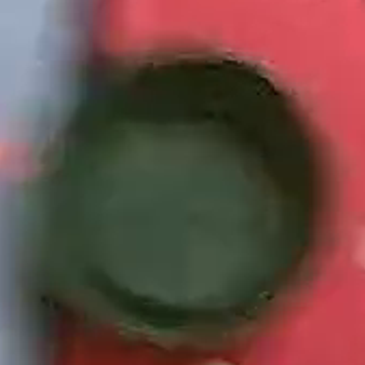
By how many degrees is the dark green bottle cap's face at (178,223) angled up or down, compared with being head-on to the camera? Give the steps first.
Normal (right, down, forward): (0.02, -0.17, -0.98)
Result: Up by 8°
